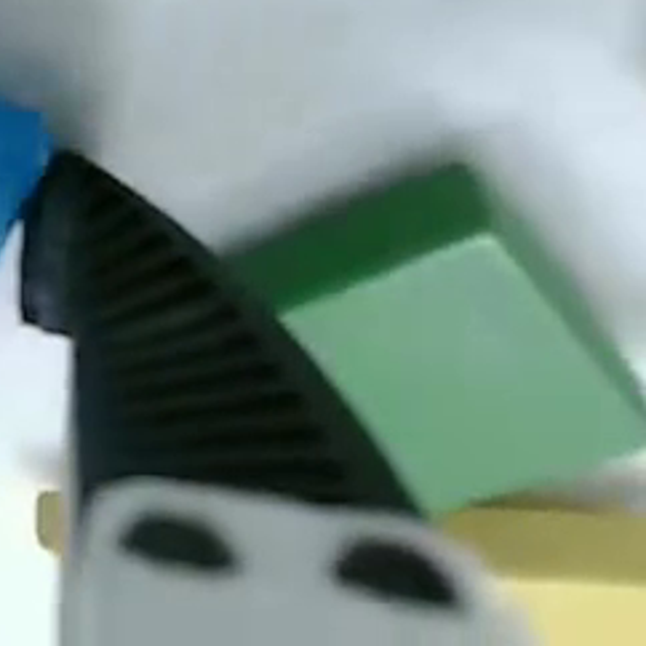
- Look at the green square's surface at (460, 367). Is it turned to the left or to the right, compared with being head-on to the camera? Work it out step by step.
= Normal (right, down, forward): x=0.13, y=0.74, z=-0.65
Result: right
